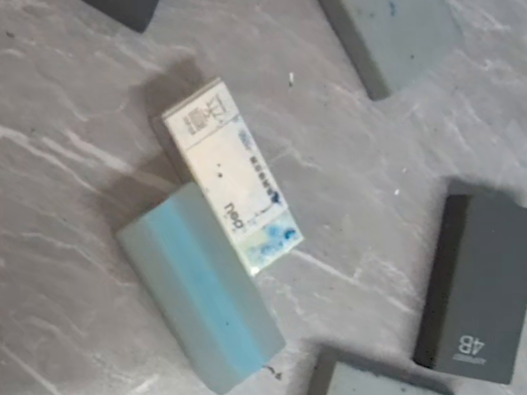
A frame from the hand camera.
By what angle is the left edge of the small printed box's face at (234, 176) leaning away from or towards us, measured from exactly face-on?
18° towards us.

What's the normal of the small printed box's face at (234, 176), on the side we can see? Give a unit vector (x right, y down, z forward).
x=0.36, y=-0.02, z=-0.93

